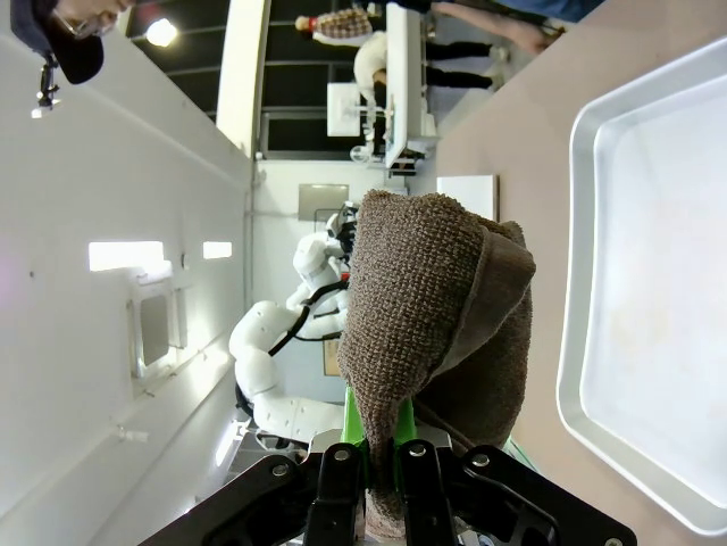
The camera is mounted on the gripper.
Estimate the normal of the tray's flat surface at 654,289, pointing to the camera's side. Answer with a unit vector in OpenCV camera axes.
[-1.00, -0.01, -0.08]

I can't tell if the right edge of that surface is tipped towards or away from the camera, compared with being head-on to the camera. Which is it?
towards the camera

